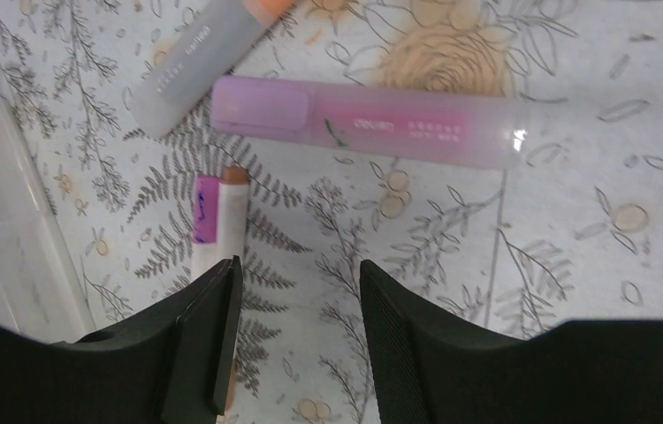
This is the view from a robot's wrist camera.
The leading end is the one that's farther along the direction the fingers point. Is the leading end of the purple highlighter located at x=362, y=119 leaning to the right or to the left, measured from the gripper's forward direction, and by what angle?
72° to the left
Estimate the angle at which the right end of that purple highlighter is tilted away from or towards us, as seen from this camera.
10° towards us
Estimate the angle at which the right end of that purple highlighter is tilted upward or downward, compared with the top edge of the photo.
8° downward
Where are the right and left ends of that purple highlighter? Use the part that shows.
x=524, y=141 and x=212, y=100
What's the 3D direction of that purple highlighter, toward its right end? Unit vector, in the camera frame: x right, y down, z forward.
[0.96, 0.19, -0.18]
